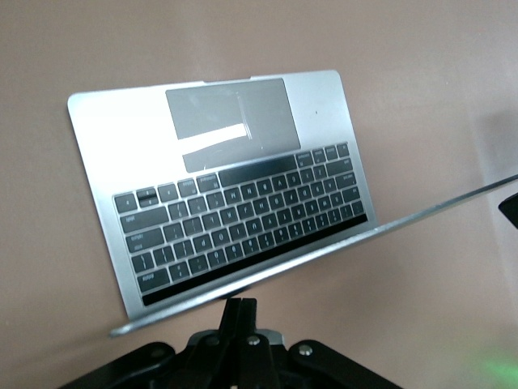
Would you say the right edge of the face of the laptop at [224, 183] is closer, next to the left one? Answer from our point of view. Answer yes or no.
no
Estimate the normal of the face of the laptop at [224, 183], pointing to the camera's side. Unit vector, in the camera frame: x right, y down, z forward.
x=0.42, y=-0.07, z=-0.91
